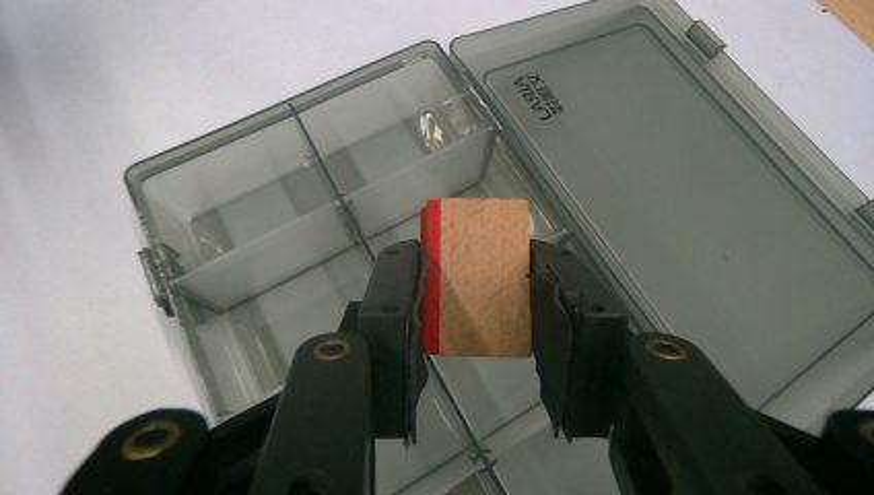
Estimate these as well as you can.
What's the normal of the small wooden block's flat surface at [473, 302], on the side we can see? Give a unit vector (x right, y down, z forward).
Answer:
x=-0.09, y=0.13, z=-0.99
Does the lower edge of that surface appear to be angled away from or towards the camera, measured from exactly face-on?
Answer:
Away
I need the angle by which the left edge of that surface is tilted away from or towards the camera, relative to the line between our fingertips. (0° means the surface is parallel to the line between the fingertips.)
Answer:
Away by 6 degrees
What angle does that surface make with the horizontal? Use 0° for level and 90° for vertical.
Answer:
27 degrees
